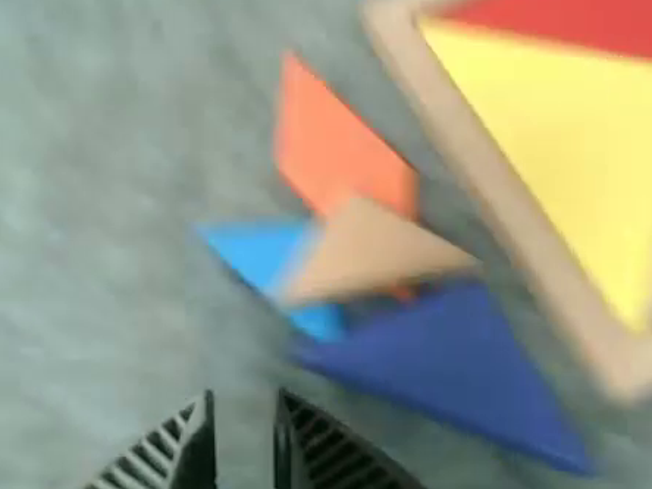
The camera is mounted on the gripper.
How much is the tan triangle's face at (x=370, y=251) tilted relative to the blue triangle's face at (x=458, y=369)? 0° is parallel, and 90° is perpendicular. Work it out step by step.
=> Normal (right, down, forward): [-0.07, -0.33, -0.94]
Other normal: [-0.05, -0.39, -0.92]
Result: 4 degrees
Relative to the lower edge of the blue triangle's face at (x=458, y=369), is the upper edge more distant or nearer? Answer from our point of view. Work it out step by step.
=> Normal (right, down, forward): [-0.05, -0.39, -0.92]
Result: More distant
